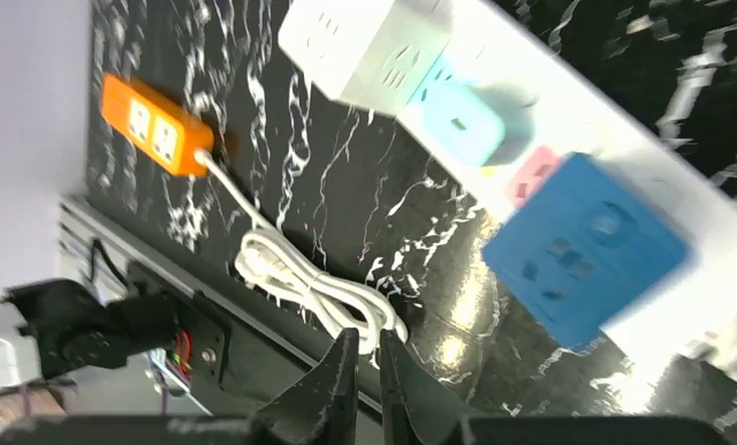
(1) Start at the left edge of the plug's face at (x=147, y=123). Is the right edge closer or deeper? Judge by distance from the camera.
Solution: Closer
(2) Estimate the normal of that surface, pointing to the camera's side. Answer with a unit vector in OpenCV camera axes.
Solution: (-0.59, 0.03, -0.81)
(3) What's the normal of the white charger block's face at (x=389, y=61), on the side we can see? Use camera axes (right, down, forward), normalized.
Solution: (0.57, 0.69, -0.45)
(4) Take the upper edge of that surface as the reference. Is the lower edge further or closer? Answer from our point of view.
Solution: Further
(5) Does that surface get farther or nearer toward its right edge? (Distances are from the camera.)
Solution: Farther
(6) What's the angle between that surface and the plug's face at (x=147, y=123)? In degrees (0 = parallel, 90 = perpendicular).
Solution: 87 deg
